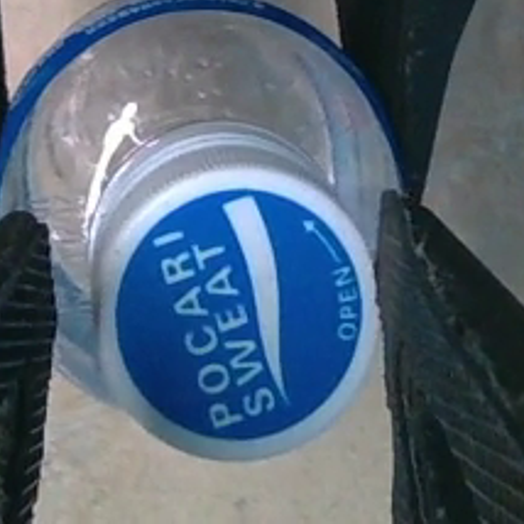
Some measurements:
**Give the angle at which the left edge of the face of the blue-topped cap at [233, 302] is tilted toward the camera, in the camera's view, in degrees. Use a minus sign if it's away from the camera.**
8

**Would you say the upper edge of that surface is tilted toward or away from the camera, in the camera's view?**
toward the camera

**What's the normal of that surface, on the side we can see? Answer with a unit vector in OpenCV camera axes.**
[0.16, 0.31, -0.94]

